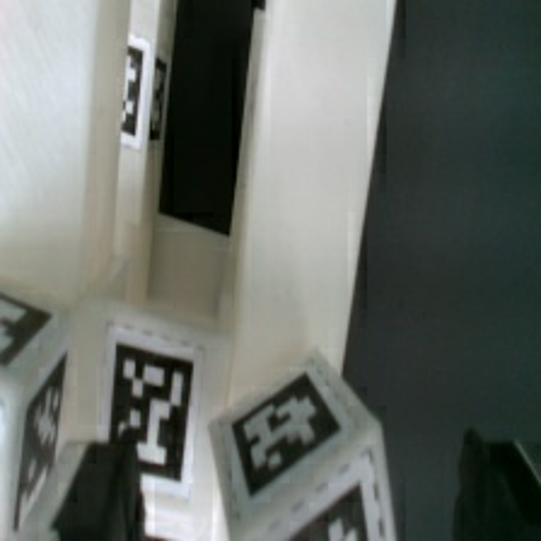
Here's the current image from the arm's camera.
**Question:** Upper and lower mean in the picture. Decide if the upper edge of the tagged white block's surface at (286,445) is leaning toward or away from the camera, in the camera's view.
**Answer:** Away.

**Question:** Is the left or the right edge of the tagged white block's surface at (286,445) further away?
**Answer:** Left.

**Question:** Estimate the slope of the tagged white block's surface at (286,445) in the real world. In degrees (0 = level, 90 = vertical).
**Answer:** 87°.

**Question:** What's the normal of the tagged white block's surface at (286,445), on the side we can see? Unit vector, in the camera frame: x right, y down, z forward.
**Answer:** [-0.26, -0.93, -0.27]

